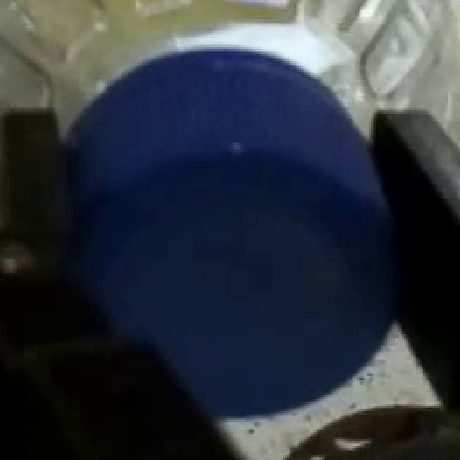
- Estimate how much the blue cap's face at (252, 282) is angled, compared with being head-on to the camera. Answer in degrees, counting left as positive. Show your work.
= Normal (right, down, forward): (0.08, 0.53, -0.85)
Result: -6
